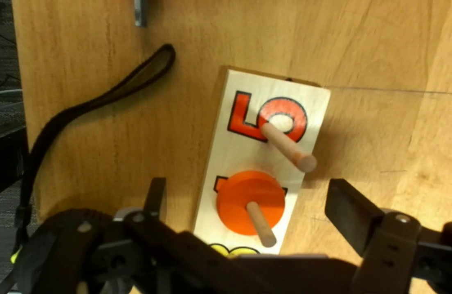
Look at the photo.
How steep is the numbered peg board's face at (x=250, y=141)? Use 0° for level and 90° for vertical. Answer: 4 deg
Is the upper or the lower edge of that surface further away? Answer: lower
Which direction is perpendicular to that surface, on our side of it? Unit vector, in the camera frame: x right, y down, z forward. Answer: x=0.05, y=0.29, z=-0.96
